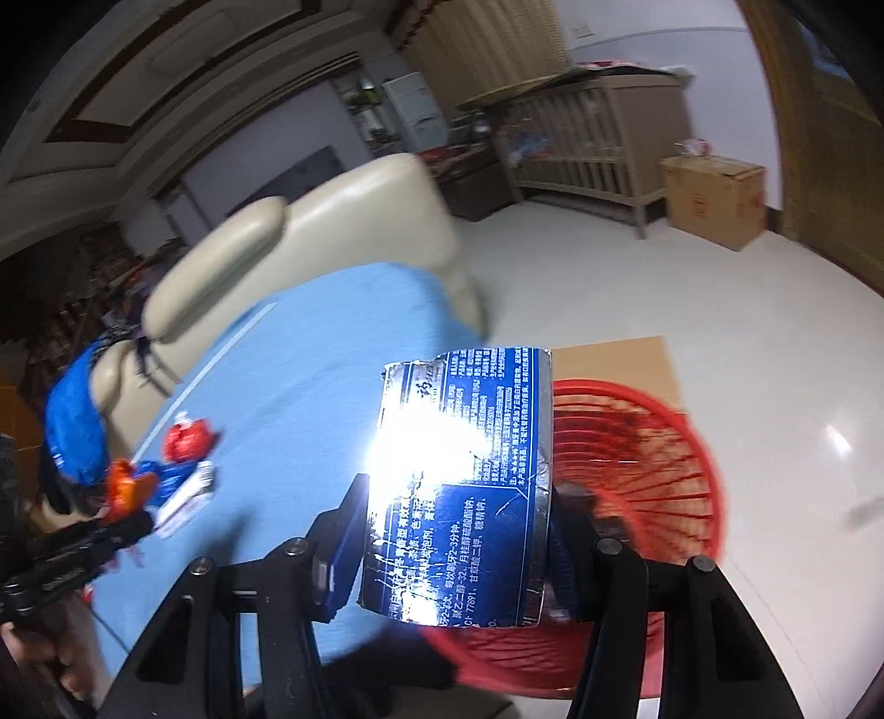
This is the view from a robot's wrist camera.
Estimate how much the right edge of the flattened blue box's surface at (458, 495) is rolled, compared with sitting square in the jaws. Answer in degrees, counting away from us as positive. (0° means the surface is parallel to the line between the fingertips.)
-8
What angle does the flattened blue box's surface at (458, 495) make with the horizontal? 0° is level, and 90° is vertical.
28°
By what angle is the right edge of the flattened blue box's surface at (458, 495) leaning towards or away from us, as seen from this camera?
6° towards us
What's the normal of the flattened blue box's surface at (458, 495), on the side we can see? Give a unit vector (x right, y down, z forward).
[-0.15, -0.43, -0.89]
